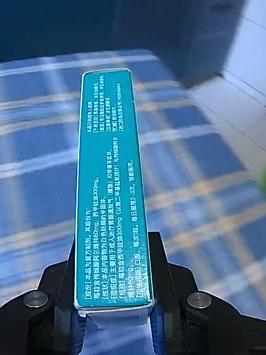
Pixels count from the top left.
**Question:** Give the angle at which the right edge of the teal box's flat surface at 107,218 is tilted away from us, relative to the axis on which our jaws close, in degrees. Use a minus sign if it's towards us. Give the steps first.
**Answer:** Normal (right, down, forward): [-0.02, -0.52, -0.85]
Line between the fingertips: [1.00, 0.00, 0.05]
Result: -4

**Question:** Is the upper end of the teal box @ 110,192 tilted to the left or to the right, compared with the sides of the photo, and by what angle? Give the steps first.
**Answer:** Ends: upper 103,69; lower 118,315
Result: To the left by 3 degrees.

